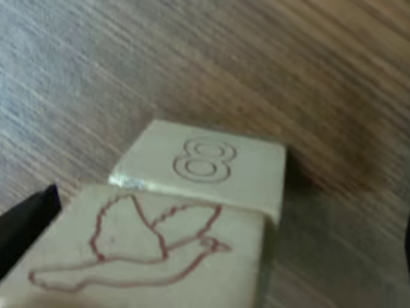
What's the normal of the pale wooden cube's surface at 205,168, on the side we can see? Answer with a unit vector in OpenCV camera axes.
x=0.14, y=-0.86, z=-0.49

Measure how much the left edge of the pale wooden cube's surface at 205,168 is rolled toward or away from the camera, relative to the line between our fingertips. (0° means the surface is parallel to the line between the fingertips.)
toward by 9°

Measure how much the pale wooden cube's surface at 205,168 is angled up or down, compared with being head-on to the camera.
up by 58°

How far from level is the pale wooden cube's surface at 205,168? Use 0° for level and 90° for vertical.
87°

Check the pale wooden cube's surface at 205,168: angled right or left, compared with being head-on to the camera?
right

